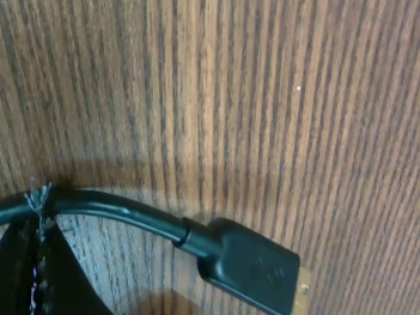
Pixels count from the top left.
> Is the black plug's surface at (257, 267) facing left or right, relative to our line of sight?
right
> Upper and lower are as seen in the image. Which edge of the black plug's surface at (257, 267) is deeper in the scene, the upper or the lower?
lower
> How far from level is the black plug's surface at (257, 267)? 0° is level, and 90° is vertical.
26°
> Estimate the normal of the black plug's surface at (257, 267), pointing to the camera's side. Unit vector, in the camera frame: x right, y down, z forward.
(0.63, 0.12, -0.77)
